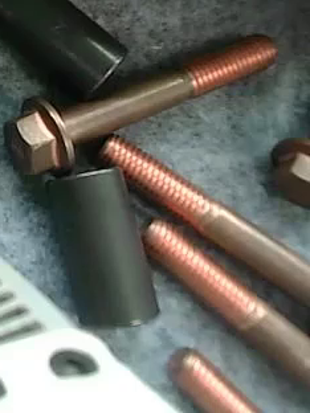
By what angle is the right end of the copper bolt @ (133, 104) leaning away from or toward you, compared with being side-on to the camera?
away from me by 34°

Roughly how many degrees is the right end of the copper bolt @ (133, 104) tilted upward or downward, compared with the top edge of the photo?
upward by 21°

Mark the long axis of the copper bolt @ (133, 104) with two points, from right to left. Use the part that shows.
(276, 47) and (10, 152)

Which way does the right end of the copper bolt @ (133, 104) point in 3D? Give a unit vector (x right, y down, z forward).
[0.78, -0.39, 0.50]

